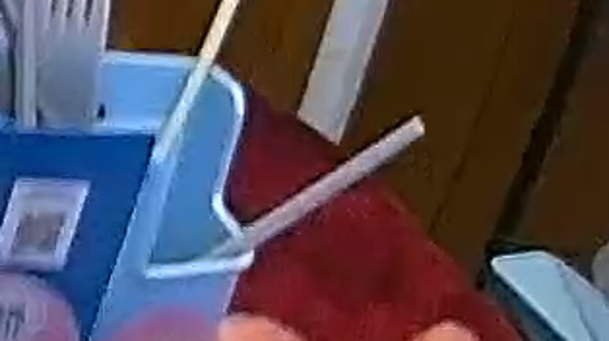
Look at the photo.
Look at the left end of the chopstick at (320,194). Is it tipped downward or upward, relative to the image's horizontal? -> Down
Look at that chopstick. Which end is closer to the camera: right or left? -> Right
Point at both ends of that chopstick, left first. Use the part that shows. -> (214,262) and (424,123)
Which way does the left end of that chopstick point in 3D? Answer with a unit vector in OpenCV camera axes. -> x=-0.81, y=0.52, z=0.25
